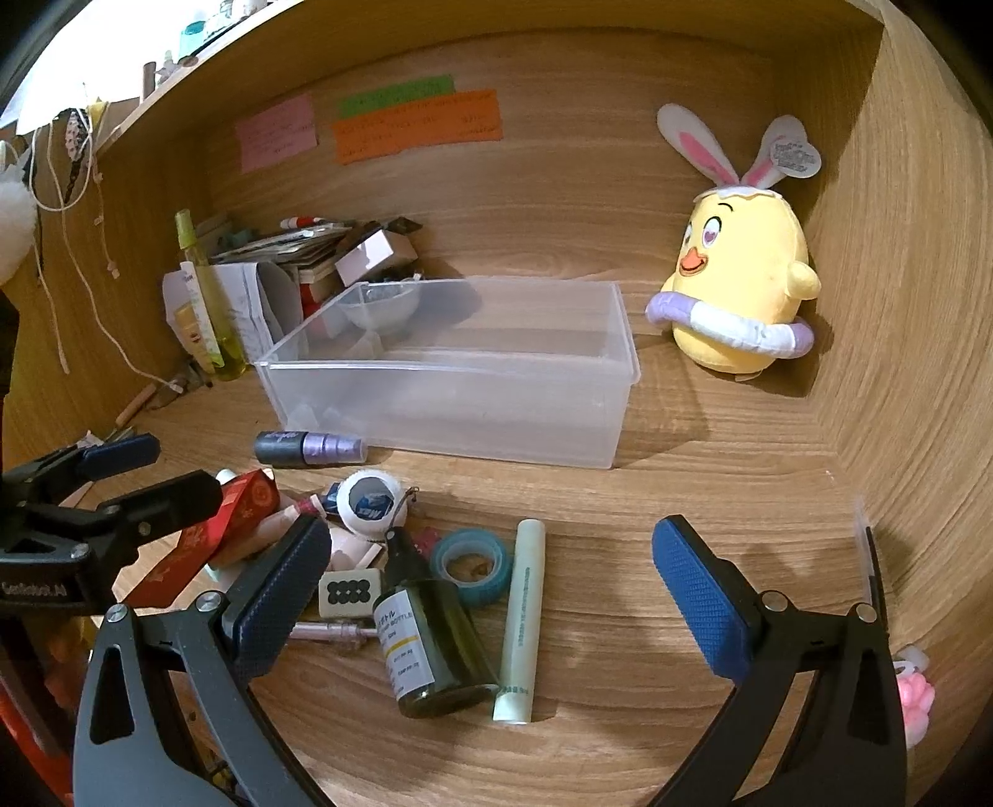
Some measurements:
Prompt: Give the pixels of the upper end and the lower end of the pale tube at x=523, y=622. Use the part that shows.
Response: x=531, y=519 and x=512, y=723

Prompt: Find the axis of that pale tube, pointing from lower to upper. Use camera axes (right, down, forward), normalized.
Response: [0.11, -0.60, 0.79]

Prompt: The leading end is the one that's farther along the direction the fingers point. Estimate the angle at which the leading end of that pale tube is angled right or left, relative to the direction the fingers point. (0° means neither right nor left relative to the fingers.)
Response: right by 8 degrees

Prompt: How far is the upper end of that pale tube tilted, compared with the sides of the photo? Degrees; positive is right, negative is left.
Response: 5

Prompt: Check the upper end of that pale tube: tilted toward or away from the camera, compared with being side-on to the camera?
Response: away from the camera

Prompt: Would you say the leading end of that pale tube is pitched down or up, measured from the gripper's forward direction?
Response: up

